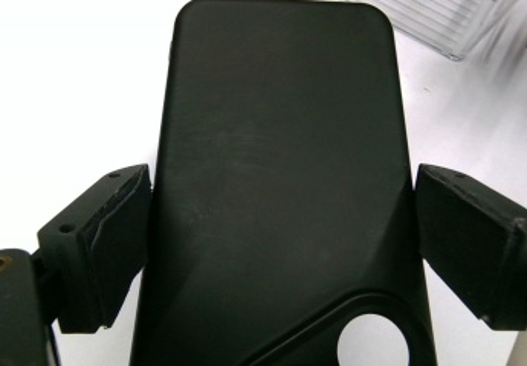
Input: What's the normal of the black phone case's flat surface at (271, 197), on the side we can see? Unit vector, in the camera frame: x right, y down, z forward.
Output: x=0.00, y=-0.32, z=-0.95
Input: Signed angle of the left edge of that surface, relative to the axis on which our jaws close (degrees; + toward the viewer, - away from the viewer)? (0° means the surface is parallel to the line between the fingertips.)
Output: 0
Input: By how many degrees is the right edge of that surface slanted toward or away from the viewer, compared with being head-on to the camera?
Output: 1° away.
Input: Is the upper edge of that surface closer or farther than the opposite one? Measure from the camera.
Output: Farther.
